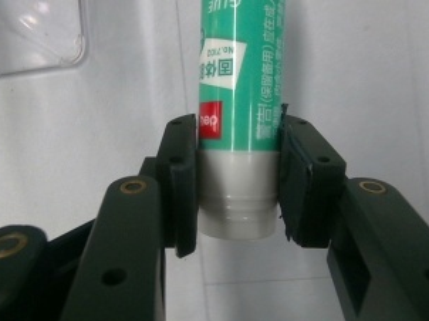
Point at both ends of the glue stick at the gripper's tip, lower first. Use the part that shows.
column 234, row 238 and column 245, row 0
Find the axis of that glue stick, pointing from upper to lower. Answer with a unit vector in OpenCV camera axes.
x=-0.04, y=1.00, z=0.07
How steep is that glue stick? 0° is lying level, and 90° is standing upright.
5°.
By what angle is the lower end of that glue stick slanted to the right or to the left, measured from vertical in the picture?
To the left by 2°.
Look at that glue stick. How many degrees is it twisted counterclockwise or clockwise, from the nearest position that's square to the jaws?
Clockwise by 2°.
